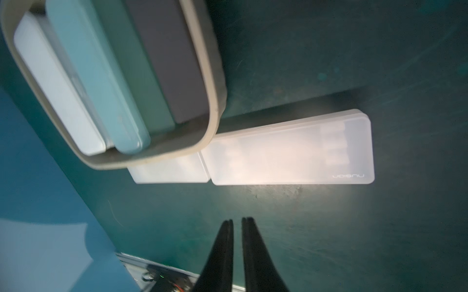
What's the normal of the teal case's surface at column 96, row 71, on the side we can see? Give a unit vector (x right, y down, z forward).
(-0.36, 0.41, -0.84)
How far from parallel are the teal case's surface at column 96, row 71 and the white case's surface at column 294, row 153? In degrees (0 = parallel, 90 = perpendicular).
2 degrees
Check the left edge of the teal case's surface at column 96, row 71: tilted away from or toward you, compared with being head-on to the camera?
Away from me
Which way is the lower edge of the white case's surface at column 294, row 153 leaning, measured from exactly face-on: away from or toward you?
Away from me
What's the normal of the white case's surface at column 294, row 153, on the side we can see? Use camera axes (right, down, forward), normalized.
(-0.39, 0.40, -0.83)
